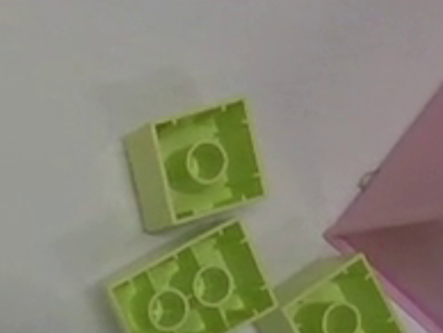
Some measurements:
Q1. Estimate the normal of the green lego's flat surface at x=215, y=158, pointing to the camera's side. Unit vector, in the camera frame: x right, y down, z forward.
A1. [0.40, -0.17, -0.90]

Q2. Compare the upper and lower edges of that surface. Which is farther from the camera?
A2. the upper edge

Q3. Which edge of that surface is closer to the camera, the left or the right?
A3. the left edge

